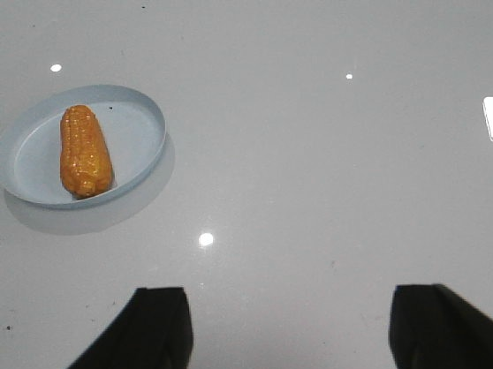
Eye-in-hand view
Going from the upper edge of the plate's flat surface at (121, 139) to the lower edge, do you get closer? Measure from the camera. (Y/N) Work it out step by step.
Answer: Normal (right, down, forward): x=-0.07, y=-0.62, z=-0.78
Result: Y
